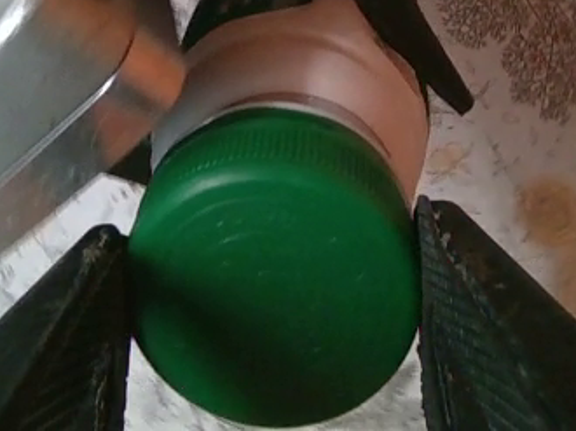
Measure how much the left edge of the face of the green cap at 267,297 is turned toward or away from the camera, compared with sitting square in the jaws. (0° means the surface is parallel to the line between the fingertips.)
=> 4 degrees away
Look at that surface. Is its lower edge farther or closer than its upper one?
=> farther
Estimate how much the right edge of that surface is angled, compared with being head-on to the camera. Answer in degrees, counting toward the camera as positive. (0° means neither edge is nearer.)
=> 4
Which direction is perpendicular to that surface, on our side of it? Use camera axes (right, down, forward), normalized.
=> x=-0.03, y=0.53, z=-0.85
